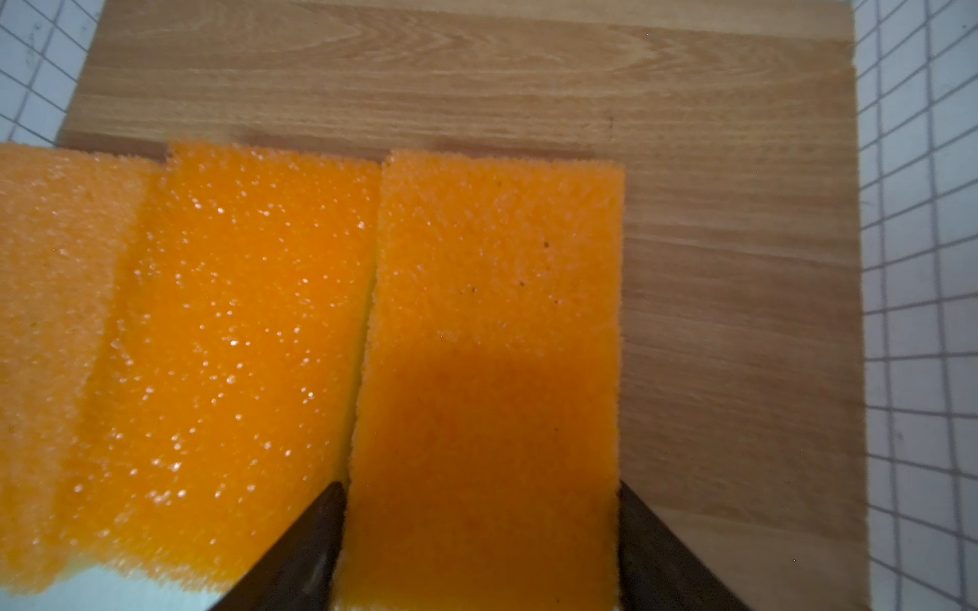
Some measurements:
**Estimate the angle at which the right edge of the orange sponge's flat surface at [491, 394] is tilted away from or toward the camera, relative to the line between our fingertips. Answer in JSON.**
{"direction": "toward", "degrees": 3}

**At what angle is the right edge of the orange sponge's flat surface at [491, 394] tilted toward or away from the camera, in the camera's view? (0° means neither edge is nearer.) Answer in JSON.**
{"direction": "away", "degrees": 1}

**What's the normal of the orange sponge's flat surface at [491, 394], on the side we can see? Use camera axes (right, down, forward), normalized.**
x=0.01, y=-0.16, z=-0.99

